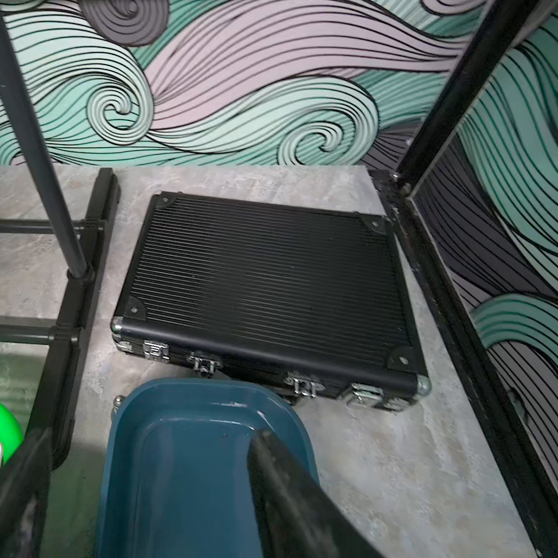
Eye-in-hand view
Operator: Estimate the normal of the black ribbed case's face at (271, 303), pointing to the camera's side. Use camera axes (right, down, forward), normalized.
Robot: (0.23, -0.57, -0.79)
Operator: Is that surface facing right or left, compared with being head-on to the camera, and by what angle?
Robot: 15° right
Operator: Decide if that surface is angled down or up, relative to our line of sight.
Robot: up
